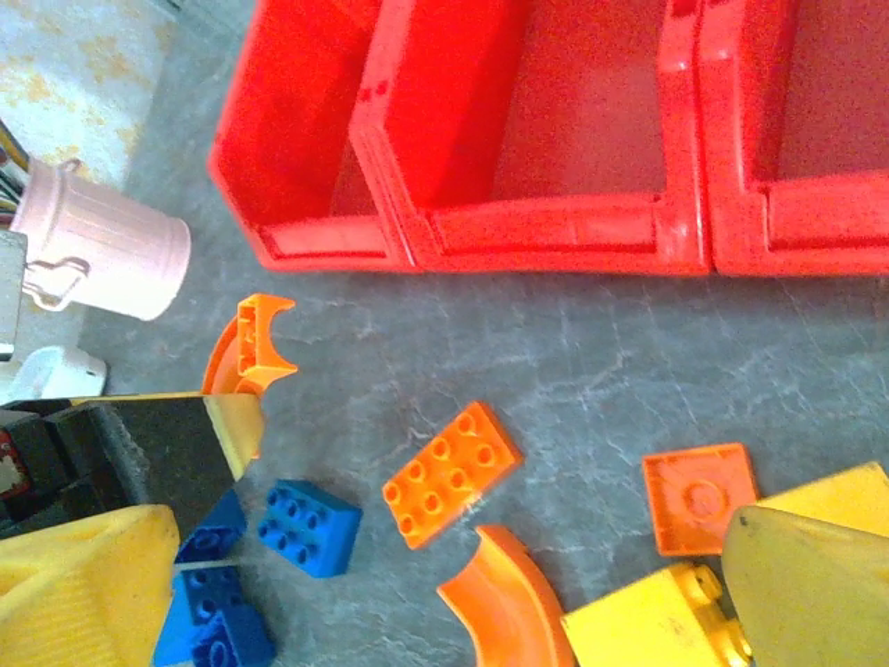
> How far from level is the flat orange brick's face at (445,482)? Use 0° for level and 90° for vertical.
2 degrees.
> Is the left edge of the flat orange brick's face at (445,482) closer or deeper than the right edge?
Deeper.
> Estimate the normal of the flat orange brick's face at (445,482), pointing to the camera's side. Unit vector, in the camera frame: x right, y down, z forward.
(-0.55, -0.25, -0.80)
